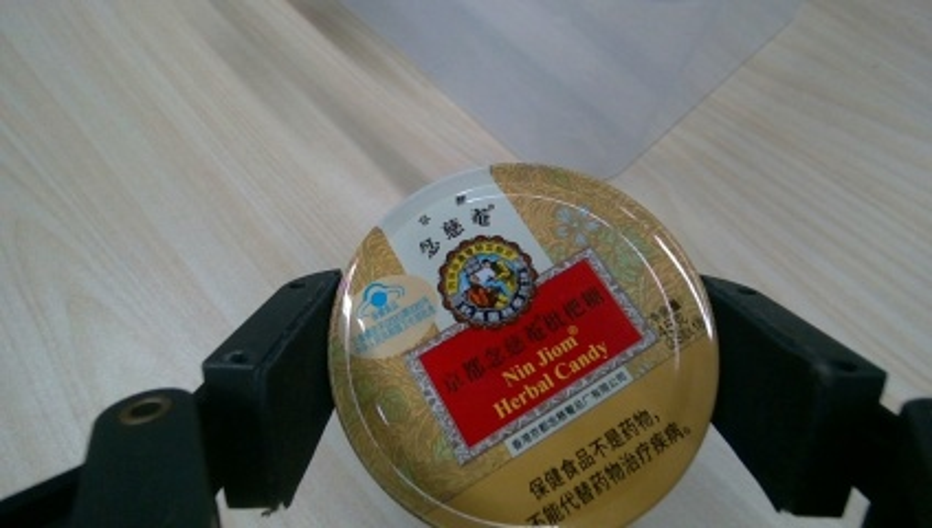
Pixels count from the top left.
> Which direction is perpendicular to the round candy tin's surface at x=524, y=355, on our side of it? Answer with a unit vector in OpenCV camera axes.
[-0.04, -0.33, -0.94]
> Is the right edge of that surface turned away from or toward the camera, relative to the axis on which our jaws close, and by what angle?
Toward by 3°.
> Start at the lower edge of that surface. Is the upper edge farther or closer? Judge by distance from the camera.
Farther.
